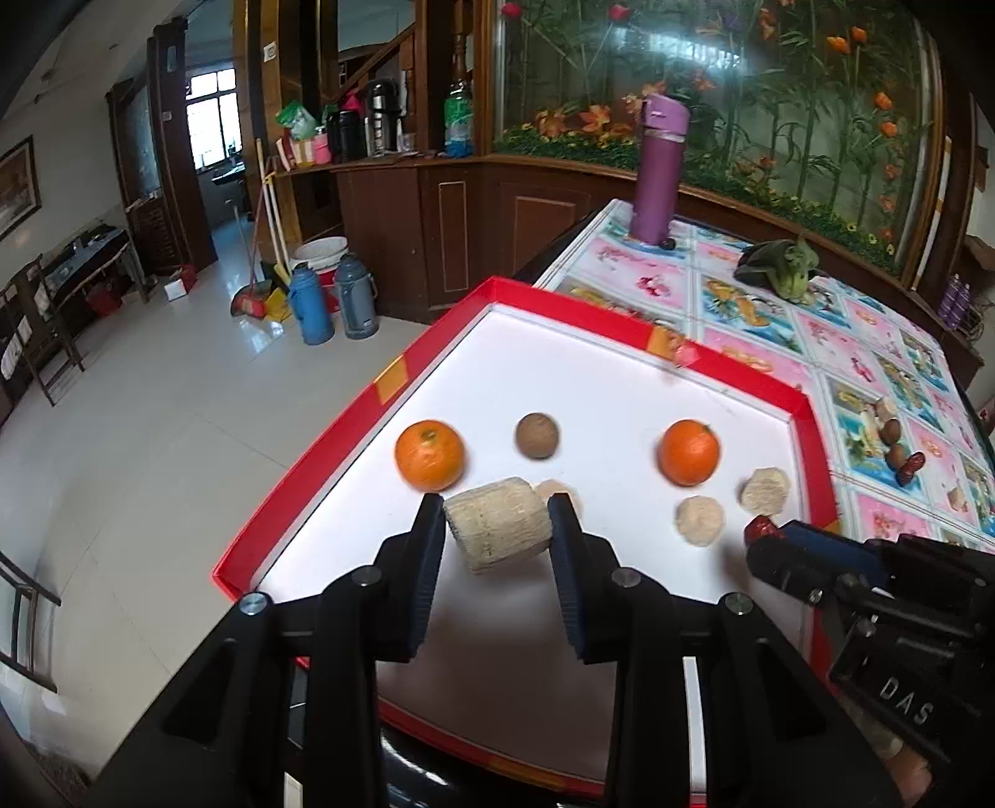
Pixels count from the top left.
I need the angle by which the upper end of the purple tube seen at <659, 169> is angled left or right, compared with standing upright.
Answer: Left by 3°
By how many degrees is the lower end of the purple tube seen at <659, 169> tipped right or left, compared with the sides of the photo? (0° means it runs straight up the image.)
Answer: Left by 7°
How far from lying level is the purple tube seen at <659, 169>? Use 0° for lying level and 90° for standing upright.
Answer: 86°
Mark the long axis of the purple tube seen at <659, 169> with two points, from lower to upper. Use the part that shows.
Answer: <648, 243> and <667, 96>
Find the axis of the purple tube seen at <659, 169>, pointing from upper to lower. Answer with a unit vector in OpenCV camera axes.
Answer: [0.01, 0.72, 0.70]
